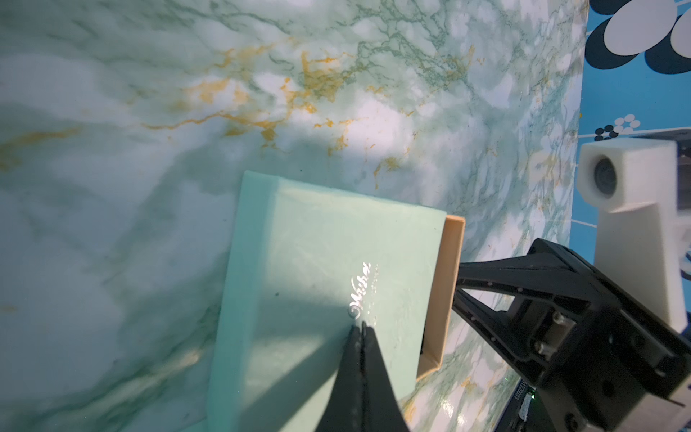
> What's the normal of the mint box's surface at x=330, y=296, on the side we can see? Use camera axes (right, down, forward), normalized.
(0.57, 0.18, -0.80)
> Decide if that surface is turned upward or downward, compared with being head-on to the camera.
down
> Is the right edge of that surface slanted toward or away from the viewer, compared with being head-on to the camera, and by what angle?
away by 35 degrees
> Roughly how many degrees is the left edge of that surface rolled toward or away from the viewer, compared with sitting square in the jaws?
toward by 36 degrees
